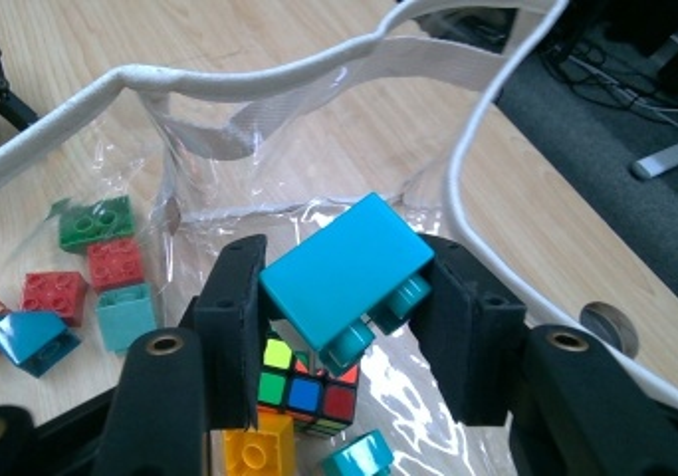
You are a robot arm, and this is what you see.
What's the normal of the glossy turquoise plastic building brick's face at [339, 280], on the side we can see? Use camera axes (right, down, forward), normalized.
(0.09, -0.38, -0.92)

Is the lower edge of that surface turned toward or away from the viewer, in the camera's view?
toward the viewer

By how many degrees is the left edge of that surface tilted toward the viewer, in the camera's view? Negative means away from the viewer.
5

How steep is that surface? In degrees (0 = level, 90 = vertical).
11°

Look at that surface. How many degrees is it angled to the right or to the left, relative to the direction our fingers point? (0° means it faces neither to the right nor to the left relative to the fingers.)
0°

